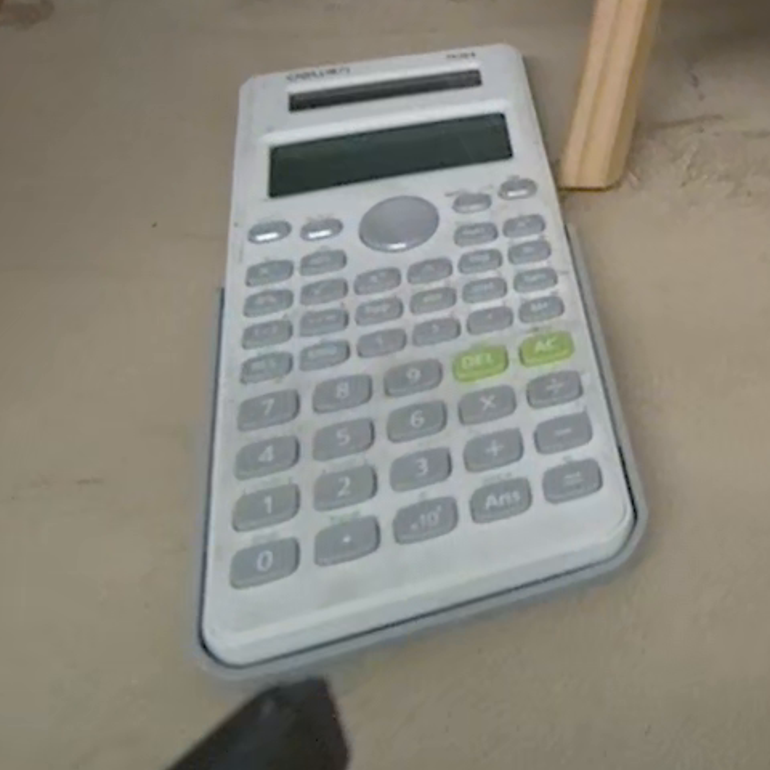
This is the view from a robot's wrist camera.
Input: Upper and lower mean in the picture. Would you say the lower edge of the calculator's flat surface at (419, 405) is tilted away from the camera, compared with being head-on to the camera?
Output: no
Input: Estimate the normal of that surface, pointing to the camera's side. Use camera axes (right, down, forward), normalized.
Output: (-0.17, -0.64, -0.75)
